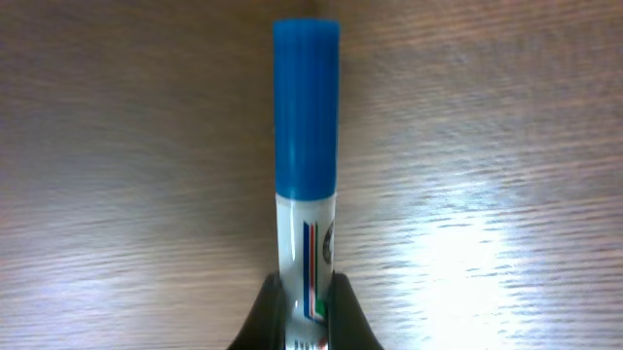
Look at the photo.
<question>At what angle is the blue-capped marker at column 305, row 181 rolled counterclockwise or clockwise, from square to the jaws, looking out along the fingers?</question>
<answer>0°</answer>
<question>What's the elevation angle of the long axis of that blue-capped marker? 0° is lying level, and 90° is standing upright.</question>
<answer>9°</answer>
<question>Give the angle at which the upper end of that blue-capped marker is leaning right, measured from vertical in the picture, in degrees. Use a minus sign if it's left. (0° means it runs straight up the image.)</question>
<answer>1</answer>
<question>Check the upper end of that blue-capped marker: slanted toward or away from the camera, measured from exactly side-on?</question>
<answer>toward</answer>
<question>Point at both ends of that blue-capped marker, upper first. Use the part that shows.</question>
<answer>column 307, row 18 and column 304, row 348</answer>
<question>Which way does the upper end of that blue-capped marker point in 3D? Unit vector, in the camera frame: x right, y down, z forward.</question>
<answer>x=0.01, y=-0.98, z=-0.21</answer>
